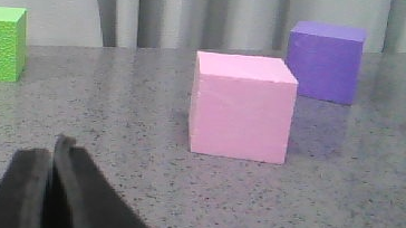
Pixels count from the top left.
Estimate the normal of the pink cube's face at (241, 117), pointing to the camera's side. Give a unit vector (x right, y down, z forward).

x=0.02, y=0.36, z=-0.93

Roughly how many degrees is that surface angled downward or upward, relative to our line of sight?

Downward by 21°

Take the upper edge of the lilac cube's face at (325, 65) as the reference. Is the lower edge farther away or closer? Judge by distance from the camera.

Farther away

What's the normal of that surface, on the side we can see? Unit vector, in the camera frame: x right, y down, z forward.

x=-0.31, y=0.31, z=-0.90

